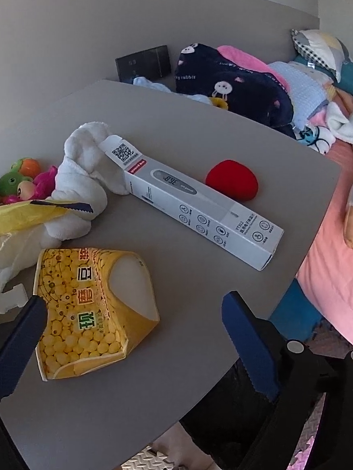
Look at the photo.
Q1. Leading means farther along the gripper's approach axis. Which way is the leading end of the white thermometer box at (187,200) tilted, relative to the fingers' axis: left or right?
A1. left

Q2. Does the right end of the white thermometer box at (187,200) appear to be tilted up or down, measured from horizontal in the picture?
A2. down

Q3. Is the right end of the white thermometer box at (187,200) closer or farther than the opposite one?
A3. closer

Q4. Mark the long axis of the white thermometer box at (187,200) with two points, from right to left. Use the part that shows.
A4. (272,257) and (98,148)

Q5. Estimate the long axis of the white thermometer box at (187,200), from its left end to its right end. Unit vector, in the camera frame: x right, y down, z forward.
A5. (0.78, 0.55, -0.31)

